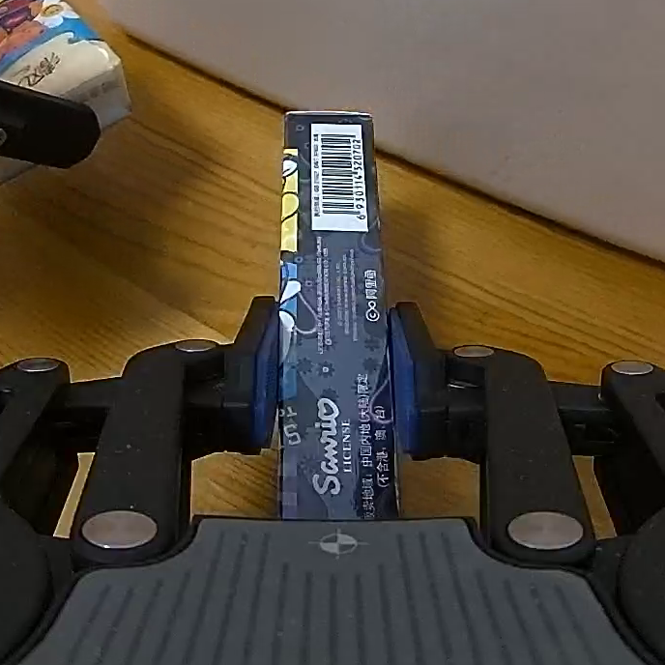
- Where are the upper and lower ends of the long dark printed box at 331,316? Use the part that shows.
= 324,111 and 339,520
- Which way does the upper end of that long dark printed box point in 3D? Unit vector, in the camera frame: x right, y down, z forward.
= [-0.03, -0.89, 0.45]
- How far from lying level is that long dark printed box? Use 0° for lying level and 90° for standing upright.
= 3 degrees
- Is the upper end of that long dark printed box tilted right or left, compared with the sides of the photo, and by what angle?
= left by 2 degrees
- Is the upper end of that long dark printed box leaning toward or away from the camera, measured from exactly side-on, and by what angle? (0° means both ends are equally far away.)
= away by 30 degrees
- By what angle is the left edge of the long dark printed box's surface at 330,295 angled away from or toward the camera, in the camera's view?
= toward by 3 degrees
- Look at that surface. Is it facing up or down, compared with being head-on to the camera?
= up
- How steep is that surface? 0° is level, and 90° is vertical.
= 3 degrees
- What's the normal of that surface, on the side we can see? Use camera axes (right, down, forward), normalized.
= [0.05, -0.45, -0.89]
